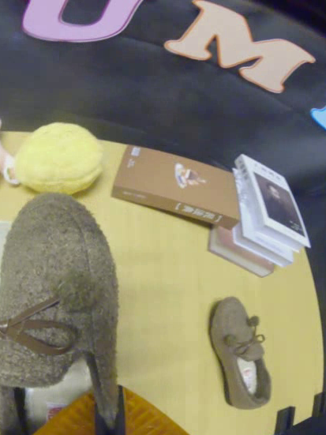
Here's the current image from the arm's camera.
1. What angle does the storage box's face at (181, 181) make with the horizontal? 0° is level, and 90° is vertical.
8 deg
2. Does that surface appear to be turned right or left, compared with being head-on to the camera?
right
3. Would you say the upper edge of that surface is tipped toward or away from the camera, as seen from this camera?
away from the camera
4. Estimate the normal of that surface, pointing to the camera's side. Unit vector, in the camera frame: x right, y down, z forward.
x=0.28, y=-0.62, z=-0.74
